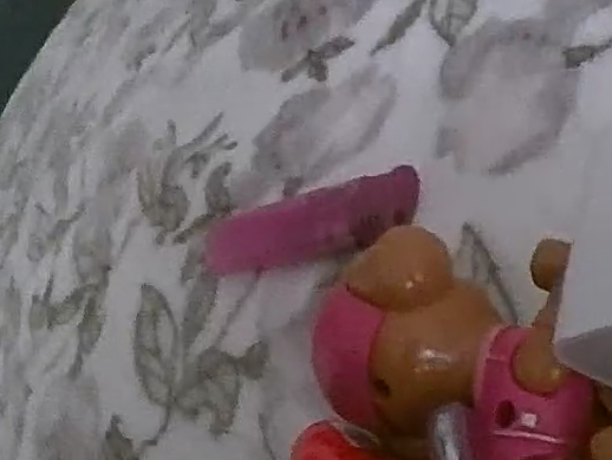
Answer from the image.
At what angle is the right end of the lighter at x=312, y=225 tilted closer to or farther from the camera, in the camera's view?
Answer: Closer to the camera by 44°.
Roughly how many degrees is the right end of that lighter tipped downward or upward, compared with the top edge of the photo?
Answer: Upward by 17°.
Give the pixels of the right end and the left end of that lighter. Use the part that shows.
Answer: x=422, y=193 and x=204, y=261
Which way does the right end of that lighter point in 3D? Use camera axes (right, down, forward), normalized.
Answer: (0.71, -0.18, -0.68)
